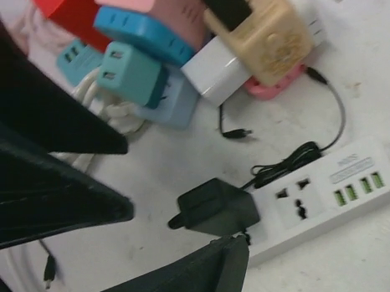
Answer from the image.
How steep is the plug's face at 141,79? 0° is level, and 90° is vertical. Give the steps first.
Normal (right, down, forward): (0.73, 0.24, -0.63)
Up: (-0.56, -0.31, -0.76)
Result: 90 deg
